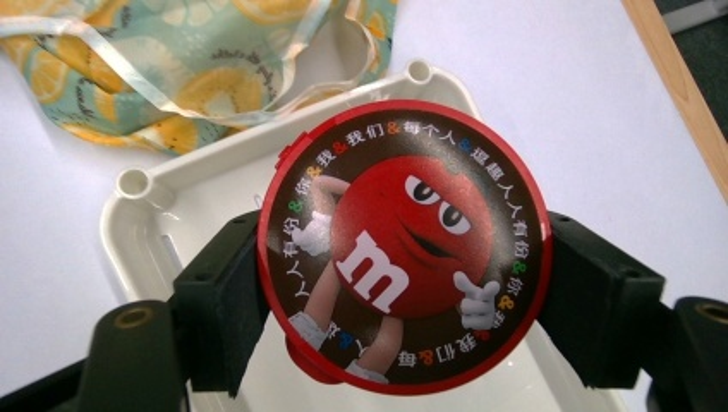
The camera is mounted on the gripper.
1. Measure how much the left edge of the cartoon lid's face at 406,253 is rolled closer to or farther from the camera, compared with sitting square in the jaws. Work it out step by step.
Normal (right, down, forward): x=0.01, y=-0.04, z=-1.00
Line between the fingertips: x=1.00, y=0.01, z=0.01
Result: 0°
